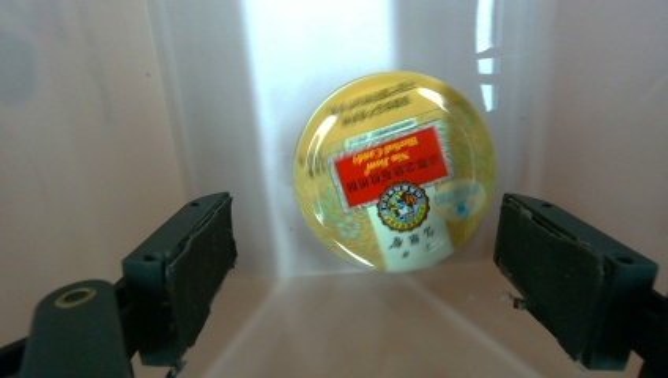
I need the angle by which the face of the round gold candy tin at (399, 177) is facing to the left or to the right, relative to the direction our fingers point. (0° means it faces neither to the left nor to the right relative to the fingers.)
To the right by 1 degree
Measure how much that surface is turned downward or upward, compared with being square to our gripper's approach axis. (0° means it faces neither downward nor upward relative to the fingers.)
Upward by 3 degrees
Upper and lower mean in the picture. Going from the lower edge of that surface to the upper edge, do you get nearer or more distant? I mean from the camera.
Nearer
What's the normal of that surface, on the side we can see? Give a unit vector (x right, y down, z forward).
[0.02, 0.26, -0.97]
